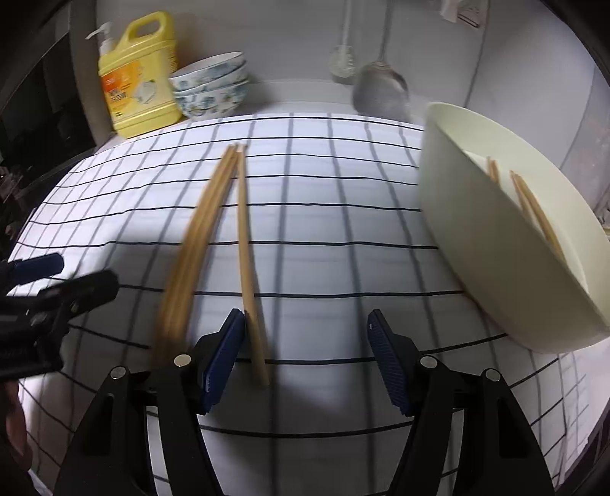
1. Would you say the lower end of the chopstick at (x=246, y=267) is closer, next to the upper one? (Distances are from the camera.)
yes
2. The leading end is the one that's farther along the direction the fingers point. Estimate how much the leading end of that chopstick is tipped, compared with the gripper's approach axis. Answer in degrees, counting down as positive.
-40
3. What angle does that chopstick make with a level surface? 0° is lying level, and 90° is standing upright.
0°
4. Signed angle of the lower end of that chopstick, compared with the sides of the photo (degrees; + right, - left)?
5
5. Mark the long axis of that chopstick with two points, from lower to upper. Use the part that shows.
(x=262, y=386) and (x=241, y=147)
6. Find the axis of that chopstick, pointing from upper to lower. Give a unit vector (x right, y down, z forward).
x=0.21, y=0.77, z=-0.60
